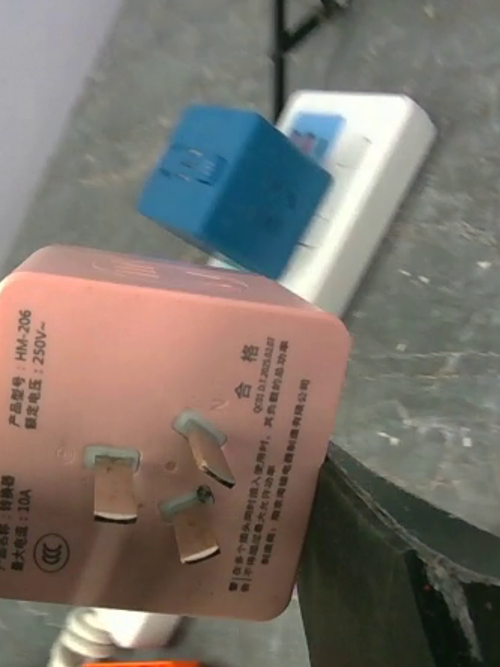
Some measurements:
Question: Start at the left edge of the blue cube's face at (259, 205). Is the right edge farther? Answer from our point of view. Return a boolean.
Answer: True

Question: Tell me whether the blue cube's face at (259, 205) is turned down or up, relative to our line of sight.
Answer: Down

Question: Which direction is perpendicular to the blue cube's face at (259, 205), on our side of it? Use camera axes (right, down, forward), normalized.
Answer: x=0.60, y=0.34, z=-0.72

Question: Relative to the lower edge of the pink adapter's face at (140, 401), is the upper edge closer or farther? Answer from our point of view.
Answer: Closer

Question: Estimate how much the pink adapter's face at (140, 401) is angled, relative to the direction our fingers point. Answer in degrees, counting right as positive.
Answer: 4

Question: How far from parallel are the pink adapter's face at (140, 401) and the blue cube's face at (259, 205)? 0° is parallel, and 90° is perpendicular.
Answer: 29 degrees

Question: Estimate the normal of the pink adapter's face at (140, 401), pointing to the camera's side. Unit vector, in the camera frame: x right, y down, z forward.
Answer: x=0.20, y=0.19, z=-0.96

